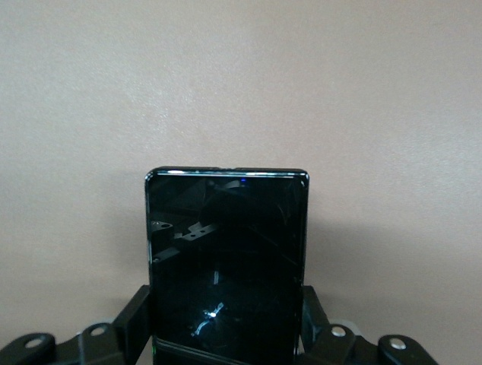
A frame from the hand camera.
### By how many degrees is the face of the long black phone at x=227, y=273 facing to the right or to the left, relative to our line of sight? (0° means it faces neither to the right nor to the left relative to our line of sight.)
8° to the left.

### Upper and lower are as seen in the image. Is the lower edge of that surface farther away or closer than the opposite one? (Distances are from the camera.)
Farther away.

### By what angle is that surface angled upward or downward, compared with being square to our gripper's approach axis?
3° downward.

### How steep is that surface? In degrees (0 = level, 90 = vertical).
11°.

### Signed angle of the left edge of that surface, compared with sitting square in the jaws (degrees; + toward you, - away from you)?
-4

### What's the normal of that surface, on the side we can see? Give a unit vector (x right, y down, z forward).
x=-0.08, y=0.14, z=-0.99

